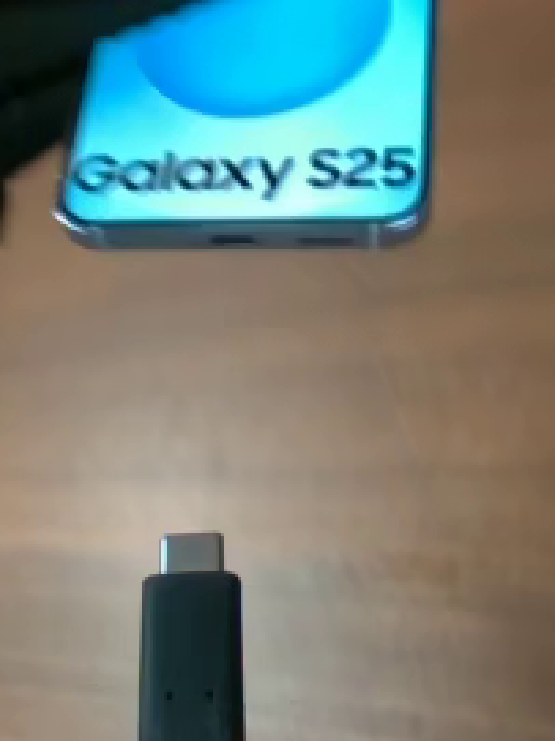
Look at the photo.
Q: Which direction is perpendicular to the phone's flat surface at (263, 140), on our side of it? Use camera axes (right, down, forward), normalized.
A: x=-0.11, y=-0.48, z=-0.87
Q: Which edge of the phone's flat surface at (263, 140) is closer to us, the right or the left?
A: The right edge
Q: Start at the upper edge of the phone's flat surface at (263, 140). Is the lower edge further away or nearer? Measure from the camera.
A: Nearer
